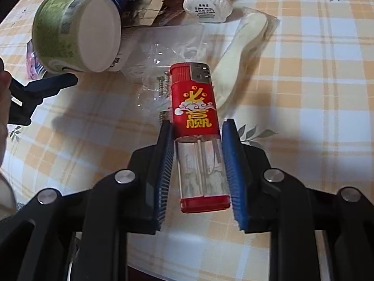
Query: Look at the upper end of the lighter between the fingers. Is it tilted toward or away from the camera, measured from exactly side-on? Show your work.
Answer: Ends: upper 189,62; lower 208,211
Axis, lower to upper (right, down, forward): [-0.09, -0.91, 0.40]
Result: away
